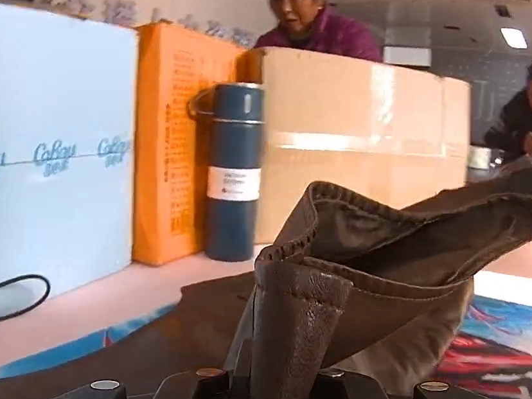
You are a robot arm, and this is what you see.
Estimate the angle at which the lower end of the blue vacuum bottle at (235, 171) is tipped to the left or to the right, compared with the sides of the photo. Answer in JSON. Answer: {"direction": "left", "degrees": 3}
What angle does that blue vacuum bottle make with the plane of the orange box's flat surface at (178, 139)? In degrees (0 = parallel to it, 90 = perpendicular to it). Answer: 3 degrees
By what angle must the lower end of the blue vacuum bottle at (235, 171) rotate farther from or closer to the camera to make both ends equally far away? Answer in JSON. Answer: {"turn": "closer", "degrees": 7}
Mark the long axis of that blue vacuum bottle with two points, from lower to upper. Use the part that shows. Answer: (230, 261) and (240, 82)
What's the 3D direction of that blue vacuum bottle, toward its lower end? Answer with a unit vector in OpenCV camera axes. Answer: x=-0.07, y=0.98, z=0.18
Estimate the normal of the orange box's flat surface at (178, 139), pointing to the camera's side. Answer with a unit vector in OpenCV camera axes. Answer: x=0.89, y=0.09, z=-0.46
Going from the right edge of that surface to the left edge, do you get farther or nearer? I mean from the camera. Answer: Nearer
